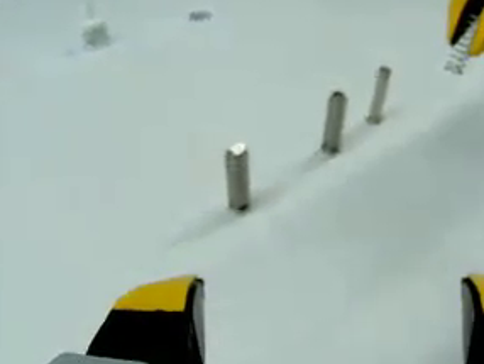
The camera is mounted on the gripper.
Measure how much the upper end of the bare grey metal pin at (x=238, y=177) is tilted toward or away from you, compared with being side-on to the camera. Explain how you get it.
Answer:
Ends: upper (x=236, y=143); lower (x=240, y=210)
Axis, lower to upper (right, down, forward): x=-0.03, y=-0.70, z=-0.71
Result: Toward by 45 degrees.
